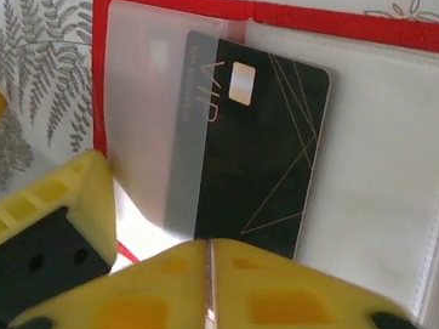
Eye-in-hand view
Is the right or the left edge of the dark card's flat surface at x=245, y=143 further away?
Left.

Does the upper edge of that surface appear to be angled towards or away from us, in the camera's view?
Towards.

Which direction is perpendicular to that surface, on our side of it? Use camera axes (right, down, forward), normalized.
[-0.63, 0.21, -0.75]

